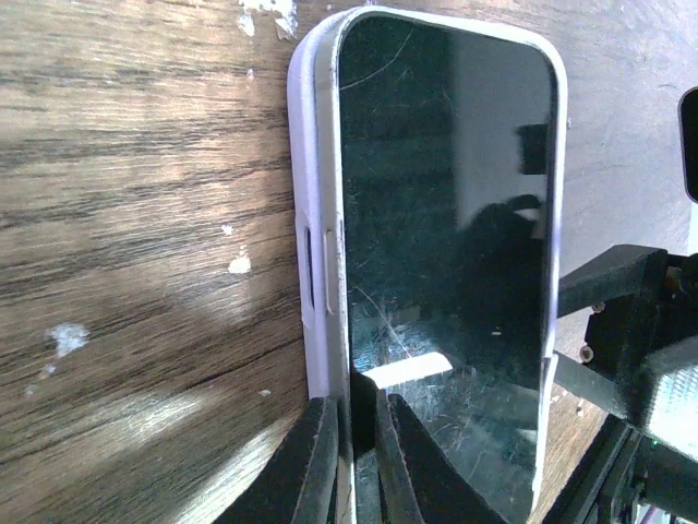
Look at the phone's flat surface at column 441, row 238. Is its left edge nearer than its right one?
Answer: Yes.
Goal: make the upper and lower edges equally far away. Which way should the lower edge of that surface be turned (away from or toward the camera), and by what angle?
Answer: Turn it toward the camera by 7°.
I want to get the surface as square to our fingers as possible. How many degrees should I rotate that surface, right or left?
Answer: Turn it left by 37°.
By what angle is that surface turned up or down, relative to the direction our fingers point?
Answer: Up by 16°.
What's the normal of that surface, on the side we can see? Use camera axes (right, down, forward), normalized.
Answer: (0.57, 0.12, -0.81)
